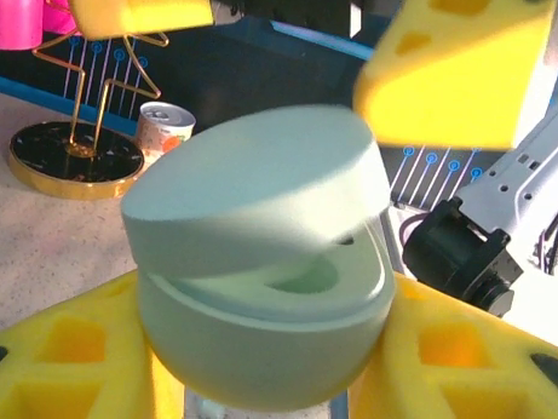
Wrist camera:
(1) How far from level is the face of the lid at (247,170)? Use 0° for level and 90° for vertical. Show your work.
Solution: Normal (right, down, forward): (-0.22, -0.85, -0.48)
Up: (0.31, -0.81, -0.50)
Result: 31°
